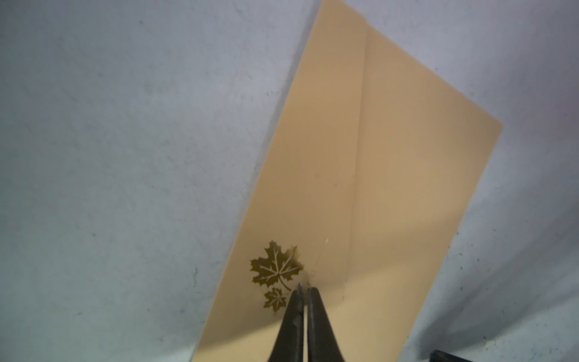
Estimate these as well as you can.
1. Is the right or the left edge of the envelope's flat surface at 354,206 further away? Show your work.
Normal (right, down, forward): [0.20, 0.18, -0.96]
Result: The right edge
